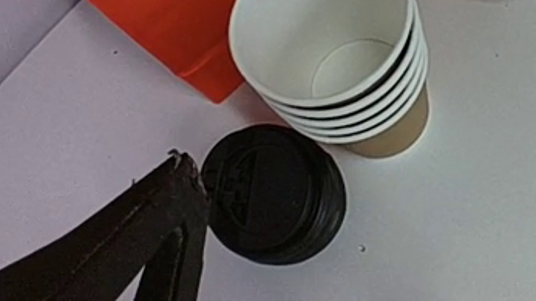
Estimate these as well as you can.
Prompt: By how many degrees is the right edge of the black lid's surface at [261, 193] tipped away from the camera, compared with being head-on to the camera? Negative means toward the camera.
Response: -27

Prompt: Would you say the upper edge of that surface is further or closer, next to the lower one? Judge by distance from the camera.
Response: further

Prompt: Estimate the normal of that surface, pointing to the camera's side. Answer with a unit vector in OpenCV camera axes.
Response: [-0.43, -0.21, -0.88]

